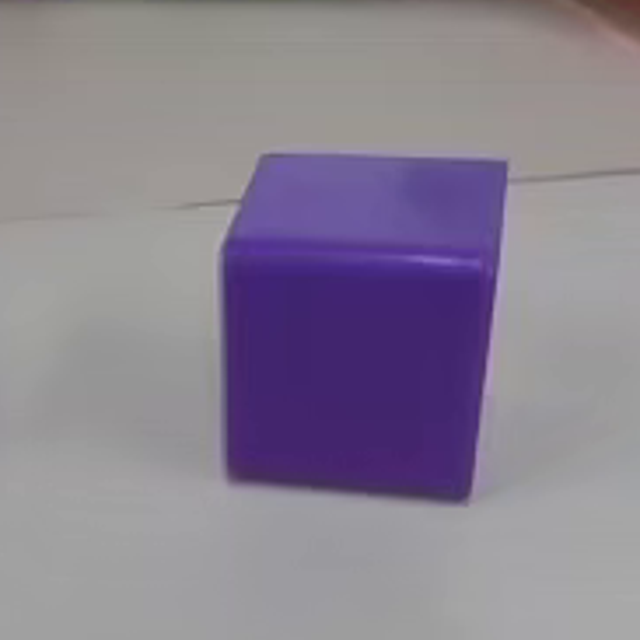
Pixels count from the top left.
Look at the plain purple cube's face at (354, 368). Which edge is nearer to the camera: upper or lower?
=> The upper edge
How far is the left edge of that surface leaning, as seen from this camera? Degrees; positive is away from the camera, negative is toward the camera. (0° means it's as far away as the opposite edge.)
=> 3
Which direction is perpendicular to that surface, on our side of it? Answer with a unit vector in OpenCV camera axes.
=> x=-0.07, y=0.42, z=-0.91
